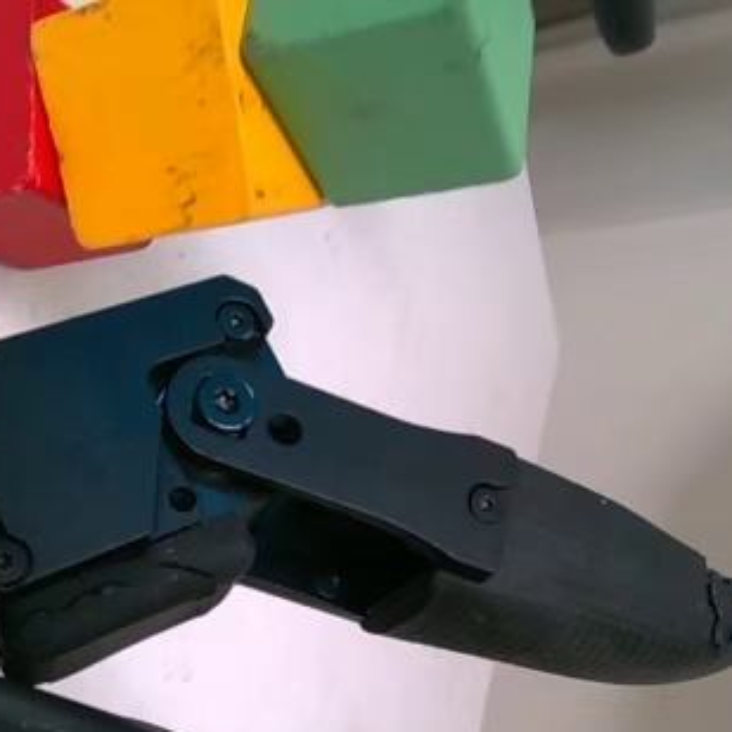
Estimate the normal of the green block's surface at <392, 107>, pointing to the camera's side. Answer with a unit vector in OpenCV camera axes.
[-0.07, 0.87, -0.49]
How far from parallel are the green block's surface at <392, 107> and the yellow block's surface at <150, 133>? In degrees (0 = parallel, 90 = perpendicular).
49 deg
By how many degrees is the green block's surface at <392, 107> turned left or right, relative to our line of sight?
Left by 4 deg
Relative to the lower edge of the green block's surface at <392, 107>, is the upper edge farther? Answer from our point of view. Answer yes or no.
No
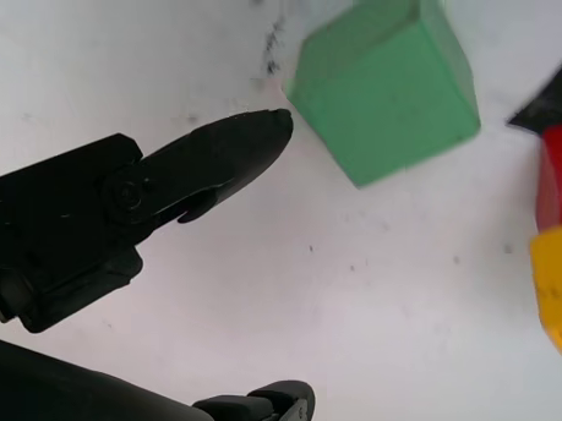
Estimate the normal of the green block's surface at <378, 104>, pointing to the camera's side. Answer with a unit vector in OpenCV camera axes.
[-0.15, 0.67, -0.73]
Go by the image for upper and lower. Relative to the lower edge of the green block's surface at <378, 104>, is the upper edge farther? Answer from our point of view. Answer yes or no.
No
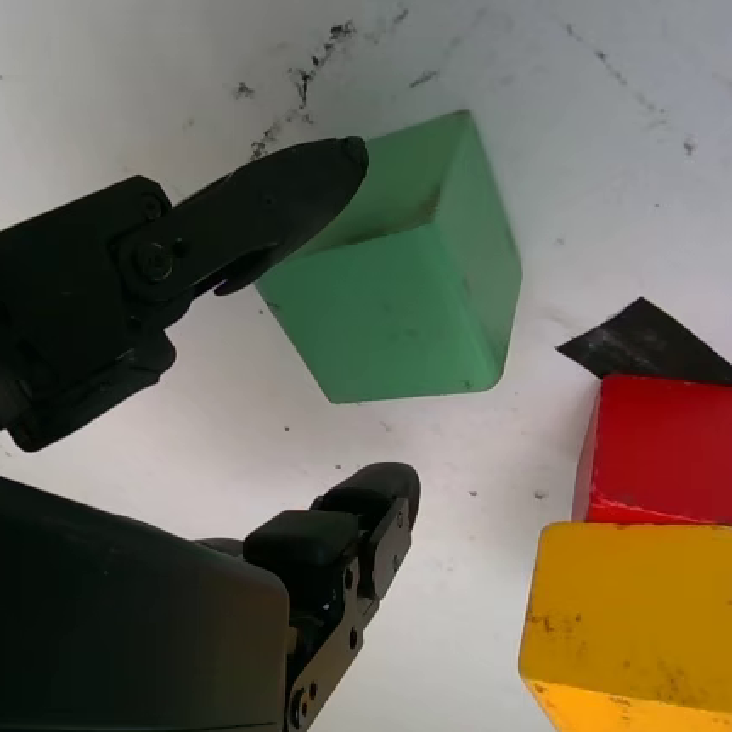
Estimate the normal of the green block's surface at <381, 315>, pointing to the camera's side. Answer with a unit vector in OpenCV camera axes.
[-0.27, 0.70, -0.66]
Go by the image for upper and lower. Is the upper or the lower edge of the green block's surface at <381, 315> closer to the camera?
The upper edge
